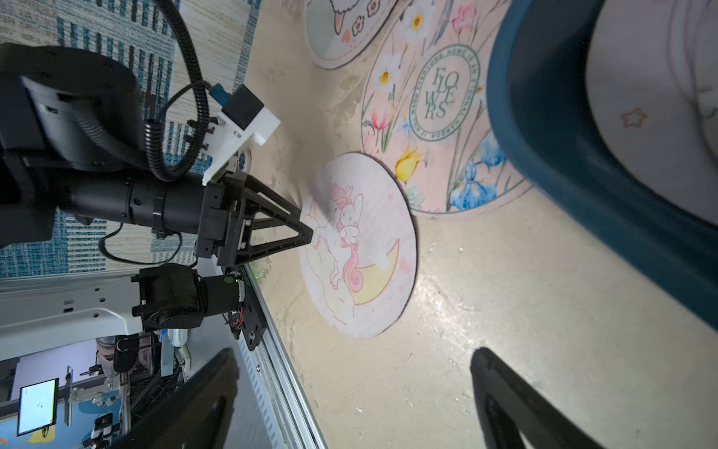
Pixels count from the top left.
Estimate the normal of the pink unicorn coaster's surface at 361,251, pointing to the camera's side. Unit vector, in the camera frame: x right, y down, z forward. (-0.70, -0.01, -0.71)
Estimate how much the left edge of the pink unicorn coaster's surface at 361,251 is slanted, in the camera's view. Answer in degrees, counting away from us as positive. 44
